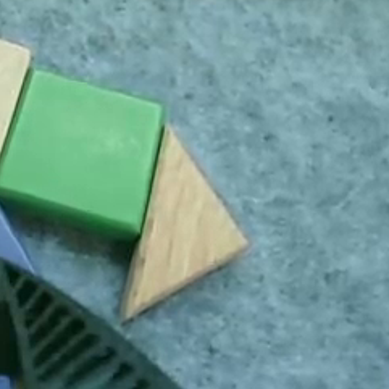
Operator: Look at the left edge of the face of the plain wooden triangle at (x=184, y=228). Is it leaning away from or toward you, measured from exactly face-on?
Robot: Toward me.
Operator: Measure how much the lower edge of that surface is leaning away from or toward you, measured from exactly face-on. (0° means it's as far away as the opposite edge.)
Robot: Toward me by 16°.
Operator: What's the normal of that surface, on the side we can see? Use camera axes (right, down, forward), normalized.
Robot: (0.32, -0.31, -0.90)
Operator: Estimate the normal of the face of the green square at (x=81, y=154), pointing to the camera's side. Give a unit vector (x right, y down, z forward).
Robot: (0.26, -0.38, -0.89)
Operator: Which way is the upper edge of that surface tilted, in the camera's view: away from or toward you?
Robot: Away from me.
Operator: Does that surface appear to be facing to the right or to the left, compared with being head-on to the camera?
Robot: To the right.
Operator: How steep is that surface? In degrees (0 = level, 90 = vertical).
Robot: 3°.
